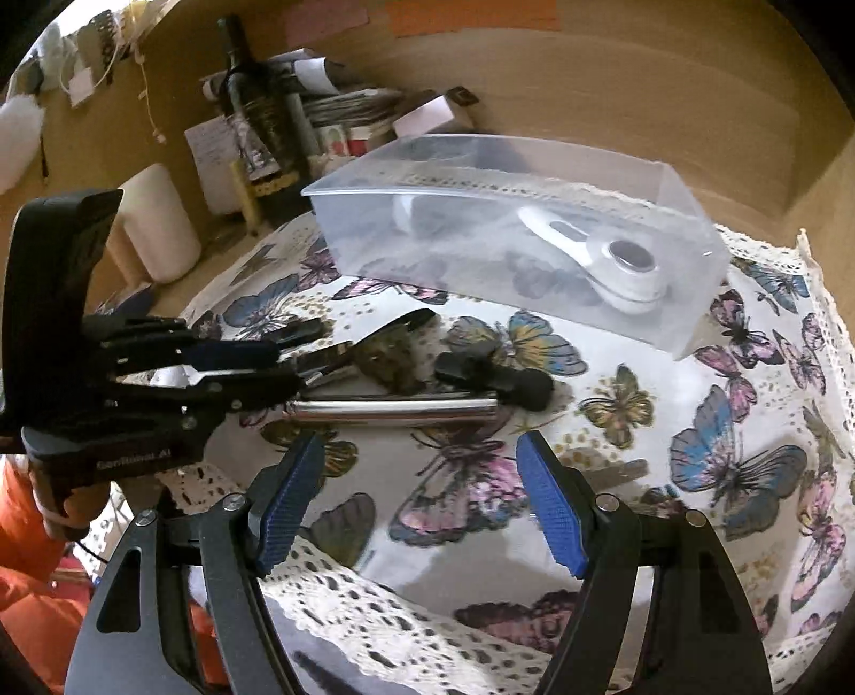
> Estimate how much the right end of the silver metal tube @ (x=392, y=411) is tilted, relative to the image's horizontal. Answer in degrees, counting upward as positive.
1
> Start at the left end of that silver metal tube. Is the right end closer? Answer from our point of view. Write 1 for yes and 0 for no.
1
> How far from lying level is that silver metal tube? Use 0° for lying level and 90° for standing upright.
2°
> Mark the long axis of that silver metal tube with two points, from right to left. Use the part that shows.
(x=498, y=406) and (x=287, y=411)
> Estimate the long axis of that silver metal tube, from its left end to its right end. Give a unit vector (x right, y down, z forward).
x=0.99, y=-0.06, z=-0.14
